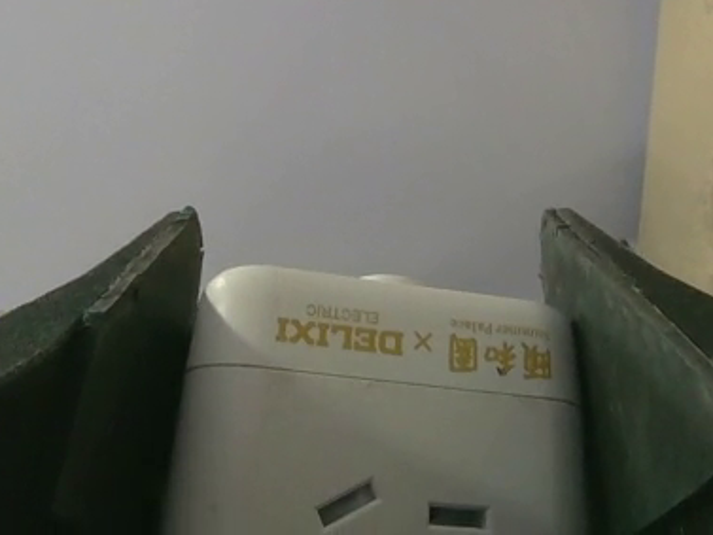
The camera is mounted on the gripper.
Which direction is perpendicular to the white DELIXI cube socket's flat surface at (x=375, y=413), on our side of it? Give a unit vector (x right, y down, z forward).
(0.12, -0.22, -0.97)
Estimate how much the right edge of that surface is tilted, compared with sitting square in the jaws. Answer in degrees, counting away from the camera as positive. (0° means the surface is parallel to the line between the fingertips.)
9
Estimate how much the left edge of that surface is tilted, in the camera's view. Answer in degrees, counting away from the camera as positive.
-8
